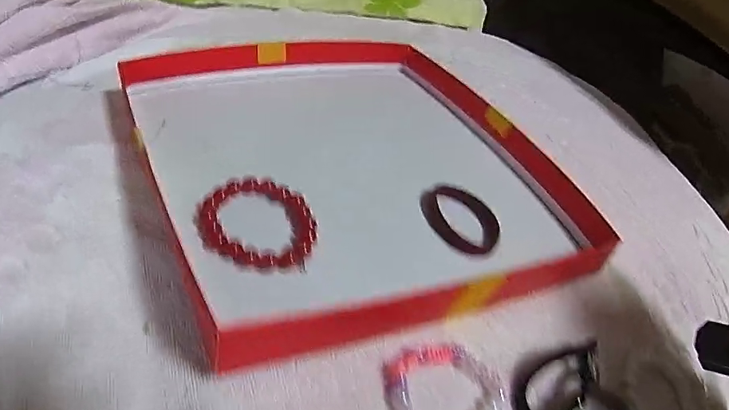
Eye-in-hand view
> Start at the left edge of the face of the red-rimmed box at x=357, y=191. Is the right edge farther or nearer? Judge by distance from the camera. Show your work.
Normal (right, down, forward): x=0.23, y=-0.77, z=-0.60
Result: Farther.
